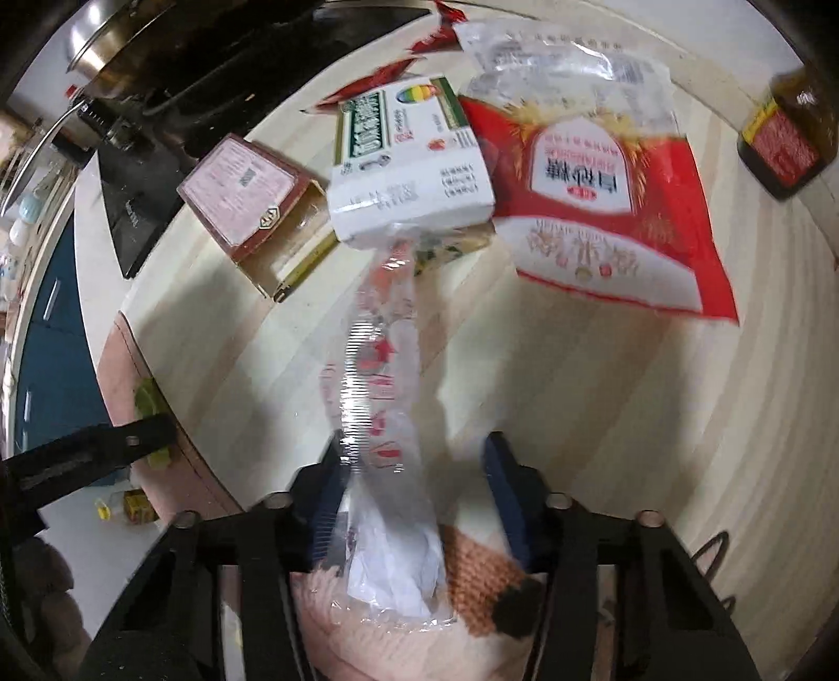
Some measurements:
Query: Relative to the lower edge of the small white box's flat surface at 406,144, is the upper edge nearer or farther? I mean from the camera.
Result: Farther.
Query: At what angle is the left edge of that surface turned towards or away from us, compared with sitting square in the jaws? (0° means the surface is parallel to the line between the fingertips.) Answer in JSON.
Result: {"direction": "away", "degrees": 12}
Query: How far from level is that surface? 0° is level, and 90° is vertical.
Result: 5 degrees.
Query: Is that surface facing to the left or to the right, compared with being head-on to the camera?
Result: Left.
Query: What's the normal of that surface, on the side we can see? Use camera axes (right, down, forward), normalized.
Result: x=-0.20, y=-0.26, z=-0.94
